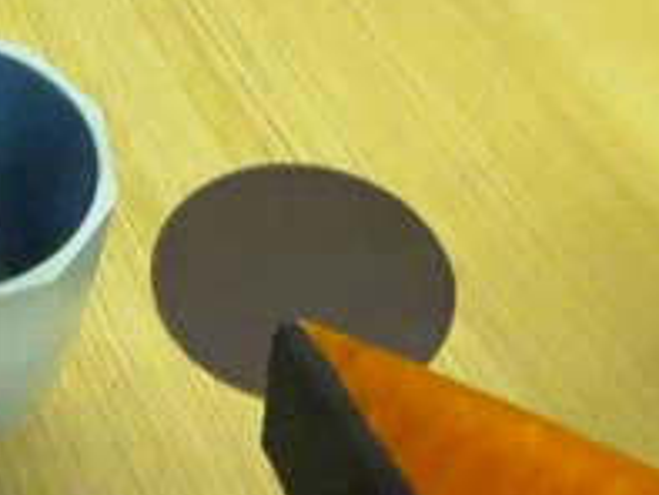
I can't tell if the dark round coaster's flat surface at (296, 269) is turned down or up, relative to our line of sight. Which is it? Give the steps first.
Normal (right, down, forward): [0.30, -0.47, -0.83]
Result: up
